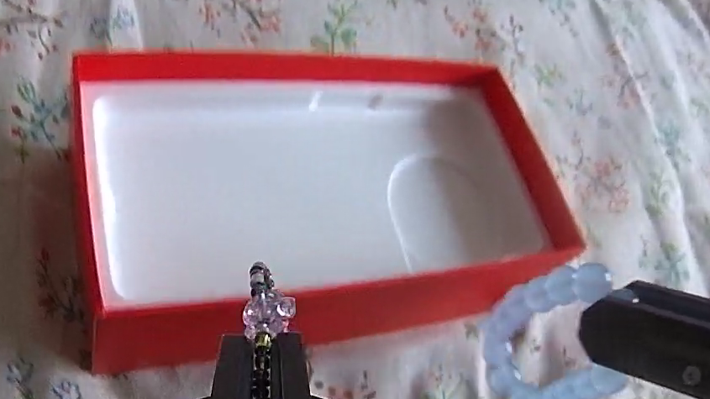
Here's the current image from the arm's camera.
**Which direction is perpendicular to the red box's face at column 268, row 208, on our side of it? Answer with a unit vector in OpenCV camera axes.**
(0.42, -0.47, -0.78)

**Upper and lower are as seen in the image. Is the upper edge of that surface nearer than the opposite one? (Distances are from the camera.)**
no

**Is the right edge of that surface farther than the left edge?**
yes

